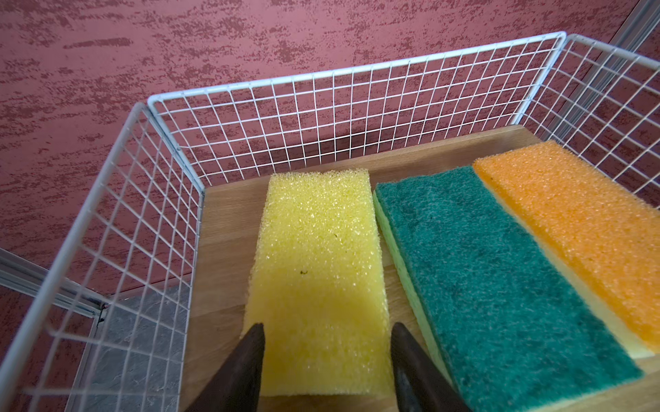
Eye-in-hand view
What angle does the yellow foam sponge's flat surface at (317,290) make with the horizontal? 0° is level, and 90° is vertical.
3 deg
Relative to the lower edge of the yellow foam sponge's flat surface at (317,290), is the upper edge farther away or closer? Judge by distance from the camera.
farther away
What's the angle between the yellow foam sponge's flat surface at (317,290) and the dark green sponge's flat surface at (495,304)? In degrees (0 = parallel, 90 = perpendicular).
2 deg
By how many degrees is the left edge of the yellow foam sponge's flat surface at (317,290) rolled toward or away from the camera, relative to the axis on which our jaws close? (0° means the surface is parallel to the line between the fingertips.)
0 deg
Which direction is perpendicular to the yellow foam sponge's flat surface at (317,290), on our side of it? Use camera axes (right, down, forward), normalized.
[0.01, -0.63, -0.78]
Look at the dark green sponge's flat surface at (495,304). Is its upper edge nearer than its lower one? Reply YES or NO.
NO
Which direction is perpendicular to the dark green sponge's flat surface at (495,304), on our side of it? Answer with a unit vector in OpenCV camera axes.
[-0.02, -0.62, -0.79]
